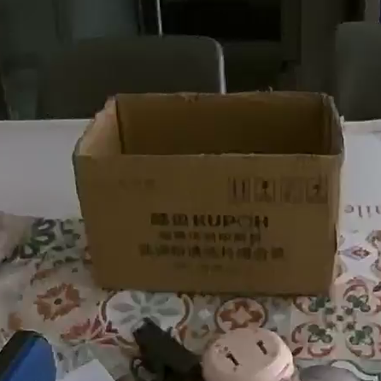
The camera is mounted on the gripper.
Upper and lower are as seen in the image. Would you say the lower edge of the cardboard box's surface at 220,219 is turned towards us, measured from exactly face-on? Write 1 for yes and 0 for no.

0

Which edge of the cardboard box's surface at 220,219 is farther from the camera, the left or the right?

left

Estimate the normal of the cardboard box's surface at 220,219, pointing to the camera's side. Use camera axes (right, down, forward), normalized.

(-0.17, 0.54, -0.82)

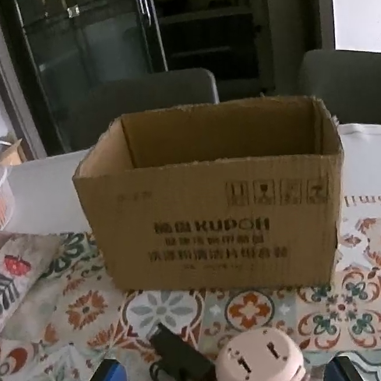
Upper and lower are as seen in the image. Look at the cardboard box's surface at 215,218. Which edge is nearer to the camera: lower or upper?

upper

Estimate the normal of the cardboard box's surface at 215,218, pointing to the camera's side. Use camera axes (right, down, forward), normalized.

(-0.16, 0.57, -0.81)

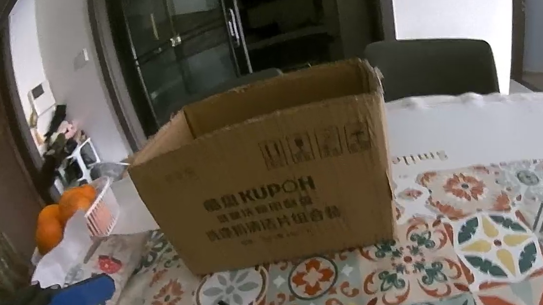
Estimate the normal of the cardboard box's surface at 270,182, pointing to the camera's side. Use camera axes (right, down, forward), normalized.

(-0.16, 0.48, -0.86)

